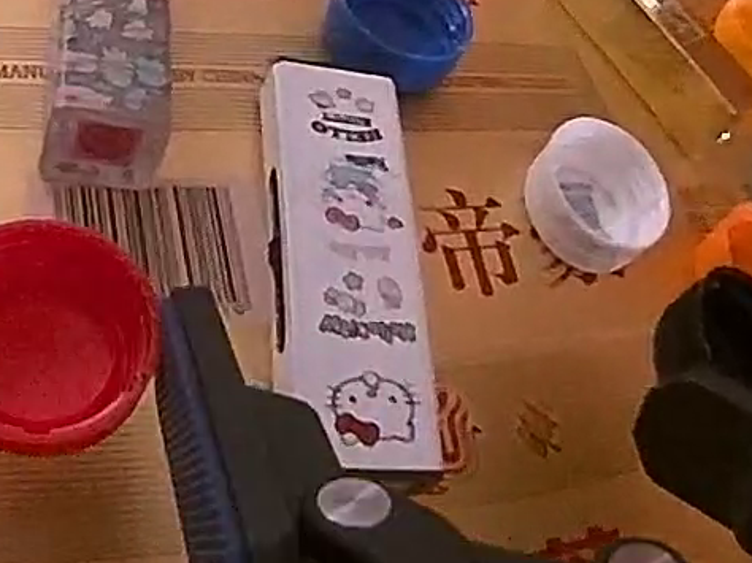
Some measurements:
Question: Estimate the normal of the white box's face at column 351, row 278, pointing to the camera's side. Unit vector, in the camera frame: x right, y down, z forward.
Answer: [0.39, -0.45, -0.80]

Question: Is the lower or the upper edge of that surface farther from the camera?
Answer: the upper edge

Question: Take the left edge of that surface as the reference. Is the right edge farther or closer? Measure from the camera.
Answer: farther

